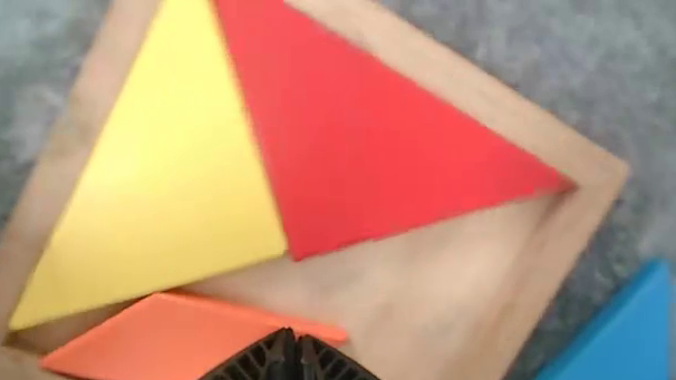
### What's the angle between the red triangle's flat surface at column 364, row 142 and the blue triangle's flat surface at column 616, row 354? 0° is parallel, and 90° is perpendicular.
4°

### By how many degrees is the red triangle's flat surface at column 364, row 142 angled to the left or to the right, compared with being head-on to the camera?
right by 7°

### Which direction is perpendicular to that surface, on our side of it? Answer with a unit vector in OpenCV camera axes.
(0.07, 0.02, -1.00)

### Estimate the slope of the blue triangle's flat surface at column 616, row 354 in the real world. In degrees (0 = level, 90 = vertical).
3°

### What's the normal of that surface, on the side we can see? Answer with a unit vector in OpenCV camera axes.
(0.01, -0.01, -1.00)

